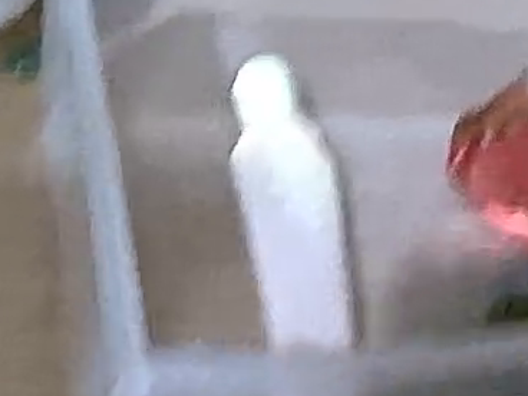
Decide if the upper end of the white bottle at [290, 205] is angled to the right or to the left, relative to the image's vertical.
to the left
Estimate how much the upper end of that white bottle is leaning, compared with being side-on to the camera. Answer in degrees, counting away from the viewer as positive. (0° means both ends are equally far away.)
38
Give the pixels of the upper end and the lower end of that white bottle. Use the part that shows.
[258, 56] and [319, 354]
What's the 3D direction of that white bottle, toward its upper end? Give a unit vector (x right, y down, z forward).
(-0.15, -0.78, 0.61)
